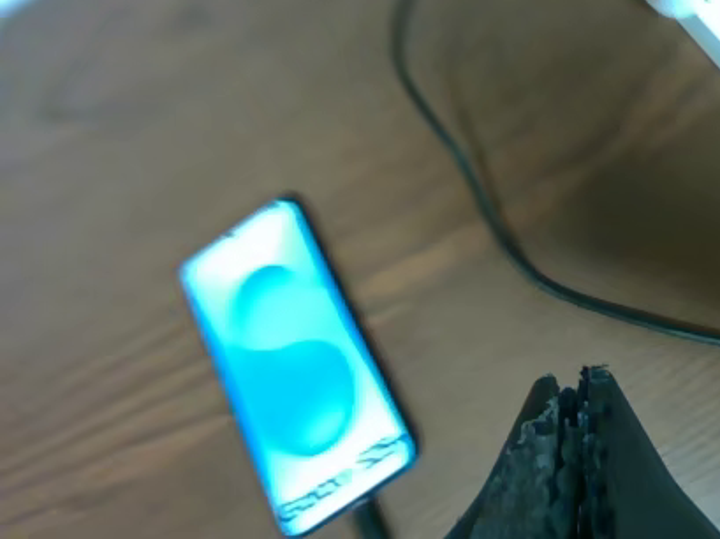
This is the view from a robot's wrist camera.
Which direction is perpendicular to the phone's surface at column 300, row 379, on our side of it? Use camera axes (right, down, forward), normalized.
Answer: [-0.48, -0.15, -0.86]
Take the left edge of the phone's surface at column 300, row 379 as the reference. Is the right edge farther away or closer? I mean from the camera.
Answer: closer
